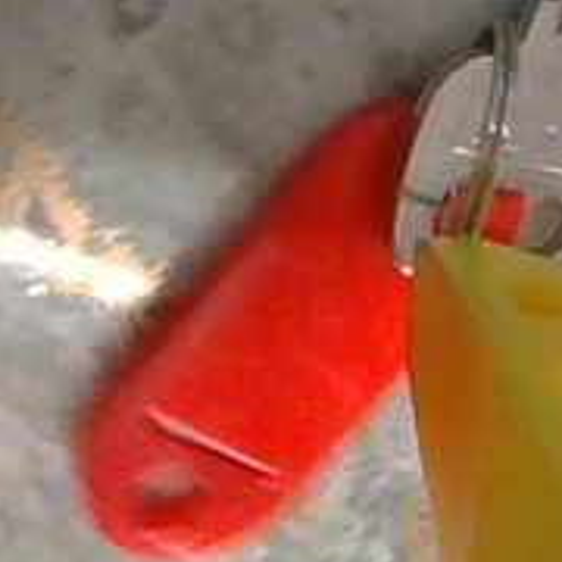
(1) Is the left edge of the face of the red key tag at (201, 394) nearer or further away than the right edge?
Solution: Nearer.
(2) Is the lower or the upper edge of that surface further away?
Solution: The lower edge.
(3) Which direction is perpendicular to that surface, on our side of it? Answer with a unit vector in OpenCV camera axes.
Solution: x=0.22, y=0.52, z=-0.82
